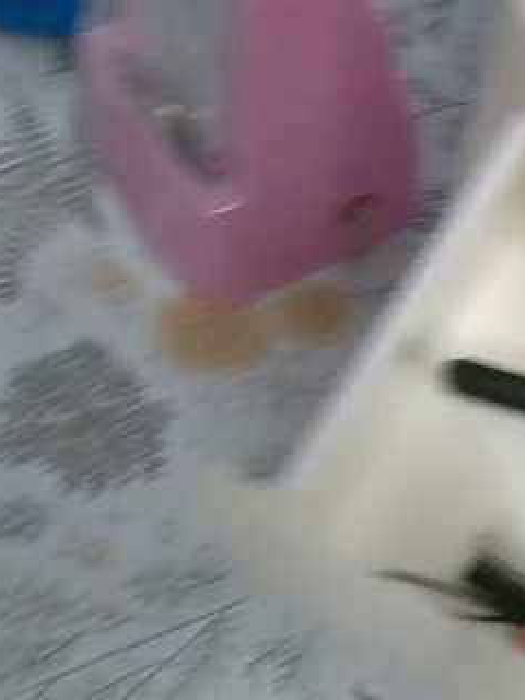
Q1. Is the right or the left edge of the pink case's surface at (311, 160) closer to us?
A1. Left.

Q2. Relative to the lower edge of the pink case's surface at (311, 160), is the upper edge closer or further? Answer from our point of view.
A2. Closer.

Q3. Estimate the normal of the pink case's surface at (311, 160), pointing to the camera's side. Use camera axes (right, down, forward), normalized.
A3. x=0.51, y=0.74, z=-0.43

